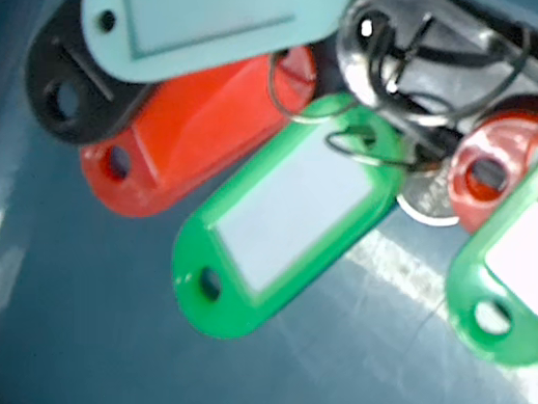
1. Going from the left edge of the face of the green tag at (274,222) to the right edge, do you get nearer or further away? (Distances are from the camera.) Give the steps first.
Normal (right, down, forward): x=-0.59, y=0.27, z=-0.76
Result: nearer
